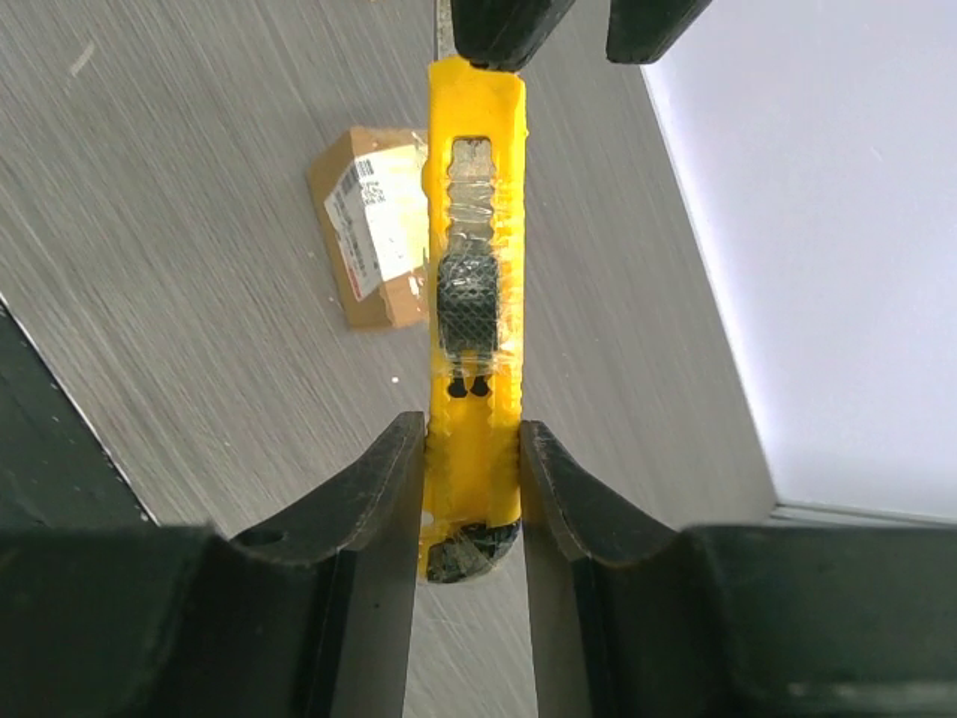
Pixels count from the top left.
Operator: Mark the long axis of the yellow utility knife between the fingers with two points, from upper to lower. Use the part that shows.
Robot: (479, 1) and (475, 582)
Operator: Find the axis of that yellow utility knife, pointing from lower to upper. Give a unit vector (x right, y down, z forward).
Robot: [0.01, -0.99, -0.14]
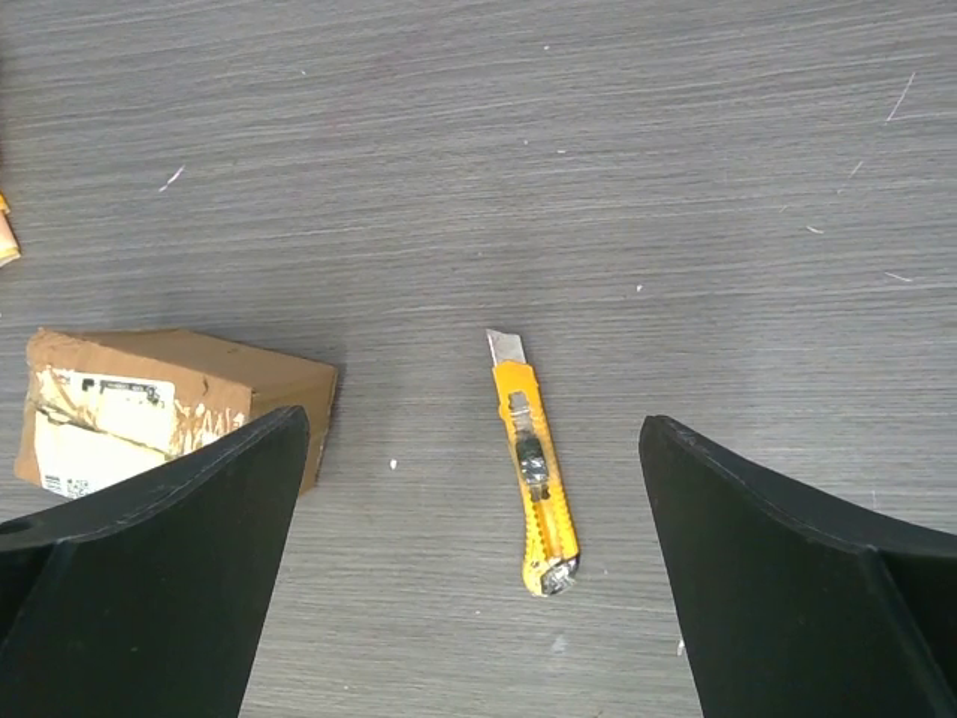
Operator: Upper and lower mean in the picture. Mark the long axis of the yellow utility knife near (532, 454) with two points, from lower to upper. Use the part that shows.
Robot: (565, 592) and (502, 327)
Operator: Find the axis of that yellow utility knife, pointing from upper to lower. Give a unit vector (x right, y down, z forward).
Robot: [0.23, 0.97, -0.09]
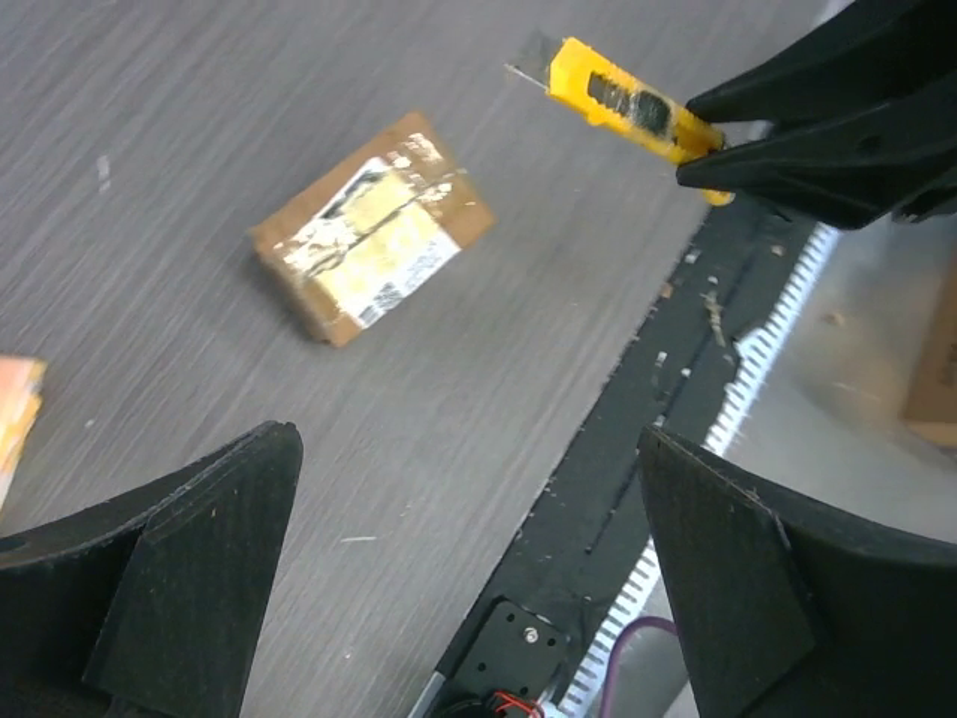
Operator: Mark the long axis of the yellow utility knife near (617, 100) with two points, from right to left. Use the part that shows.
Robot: (714, 160) and (519, 39)
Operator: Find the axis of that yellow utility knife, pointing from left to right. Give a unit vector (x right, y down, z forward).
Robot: [0.80, 0.15, 0.58]
